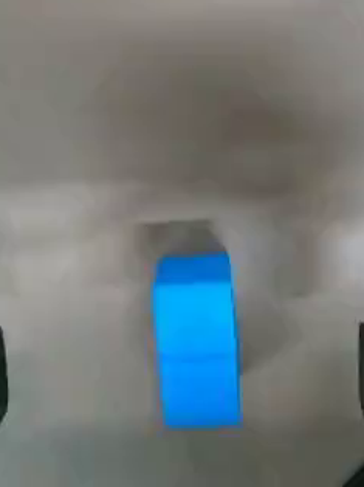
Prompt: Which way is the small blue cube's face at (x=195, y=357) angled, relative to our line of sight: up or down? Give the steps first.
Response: Normal (right, down, forward): (-0.08, 0.27, -0.96)
Result: down

